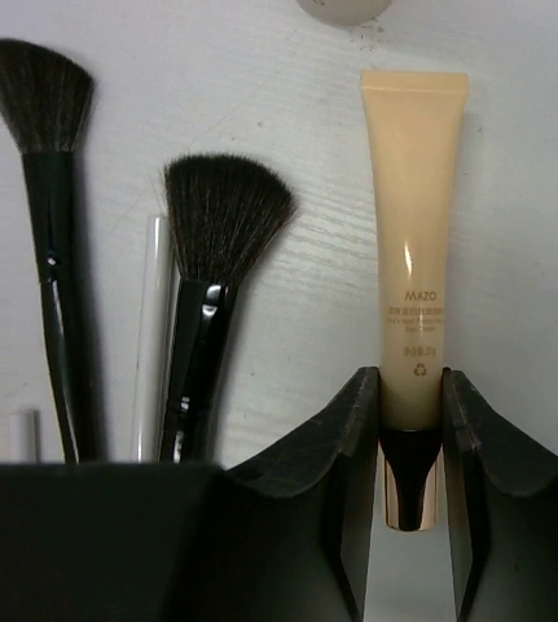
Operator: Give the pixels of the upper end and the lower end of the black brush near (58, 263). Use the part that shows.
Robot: (34, 43) and (81, 462)
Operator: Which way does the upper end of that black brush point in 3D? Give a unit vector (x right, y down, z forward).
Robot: [-0.10, -1.00, -0.01]
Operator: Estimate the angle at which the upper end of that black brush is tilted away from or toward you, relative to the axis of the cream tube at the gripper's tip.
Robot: Away from me by 2 deg
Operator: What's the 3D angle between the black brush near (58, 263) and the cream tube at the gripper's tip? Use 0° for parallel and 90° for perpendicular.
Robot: 6 deg
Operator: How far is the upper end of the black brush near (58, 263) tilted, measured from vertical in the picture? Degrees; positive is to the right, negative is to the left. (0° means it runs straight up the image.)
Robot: -6
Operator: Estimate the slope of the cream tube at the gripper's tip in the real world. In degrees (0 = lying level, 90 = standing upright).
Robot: 2 deg
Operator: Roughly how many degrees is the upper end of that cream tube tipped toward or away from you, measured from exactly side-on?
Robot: Away from me by 1 deg
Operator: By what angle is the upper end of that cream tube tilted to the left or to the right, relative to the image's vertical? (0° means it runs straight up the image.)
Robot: To the right by 1 deg
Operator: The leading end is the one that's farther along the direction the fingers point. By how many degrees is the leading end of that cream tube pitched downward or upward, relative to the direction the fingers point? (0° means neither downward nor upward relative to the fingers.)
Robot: Upward by 41 deg
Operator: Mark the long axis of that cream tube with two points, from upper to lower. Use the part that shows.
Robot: (412, 72) and (408, 530)
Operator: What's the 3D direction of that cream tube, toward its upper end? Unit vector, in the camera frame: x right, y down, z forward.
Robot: [0.01, -1.00, 0.00]
